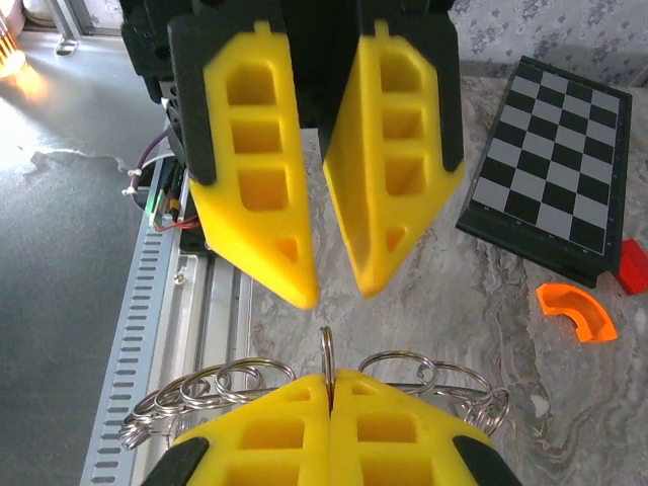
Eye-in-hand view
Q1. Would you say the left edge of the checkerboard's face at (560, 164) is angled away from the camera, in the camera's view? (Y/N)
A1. N

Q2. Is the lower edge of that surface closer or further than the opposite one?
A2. closer

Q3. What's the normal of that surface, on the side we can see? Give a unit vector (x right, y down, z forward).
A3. x=0.10, y=-0.52, z=-0.85

